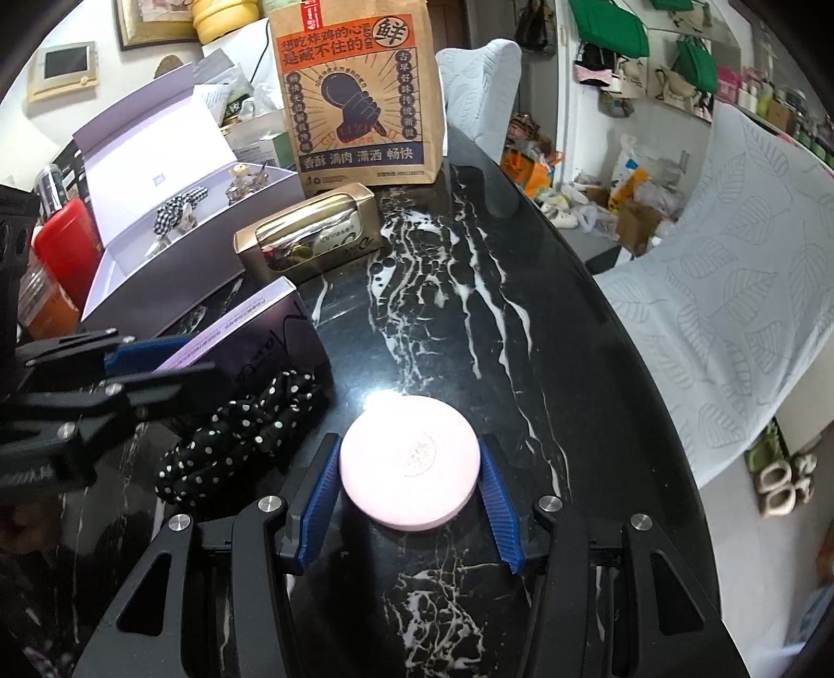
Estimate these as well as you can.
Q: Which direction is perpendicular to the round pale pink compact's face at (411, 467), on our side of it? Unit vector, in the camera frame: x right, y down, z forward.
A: (-0.07, -0.65, -0.76)
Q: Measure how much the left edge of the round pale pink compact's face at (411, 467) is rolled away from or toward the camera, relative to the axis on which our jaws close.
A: 5 deg away
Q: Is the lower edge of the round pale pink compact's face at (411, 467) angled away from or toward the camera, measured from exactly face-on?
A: toward
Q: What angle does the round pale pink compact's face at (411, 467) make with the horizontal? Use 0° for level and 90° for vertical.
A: 1 deg
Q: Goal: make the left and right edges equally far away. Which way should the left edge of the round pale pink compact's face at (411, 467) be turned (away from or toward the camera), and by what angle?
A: turn it 5 deg toward the camera
